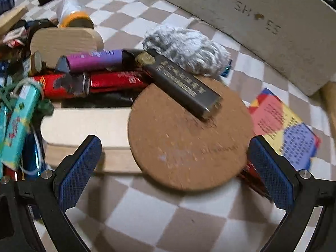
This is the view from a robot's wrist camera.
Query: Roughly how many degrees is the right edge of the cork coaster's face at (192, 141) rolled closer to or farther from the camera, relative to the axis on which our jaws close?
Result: 3 degrees farther
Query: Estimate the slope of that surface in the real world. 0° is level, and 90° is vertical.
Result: 2 degrees
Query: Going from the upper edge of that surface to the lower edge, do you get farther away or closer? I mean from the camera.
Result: closer
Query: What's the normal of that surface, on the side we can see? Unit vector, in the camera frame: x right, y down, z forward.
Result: [0.01, -0.40, -0.92]
